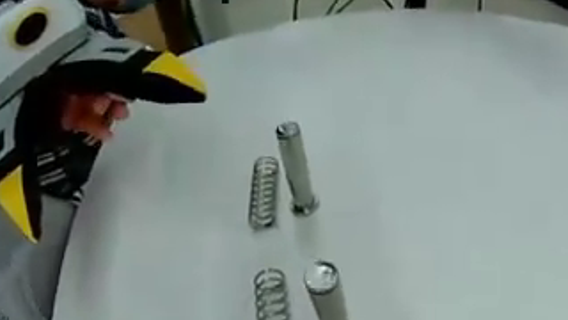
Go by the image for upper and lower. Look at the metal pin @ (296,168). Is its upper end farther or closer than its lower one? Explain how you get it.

Ends: upper (285,122); lower (307,215)
Axis, lower to upper (right, down, forward): (-0.22, -0.76, -0.62)
Result: closer

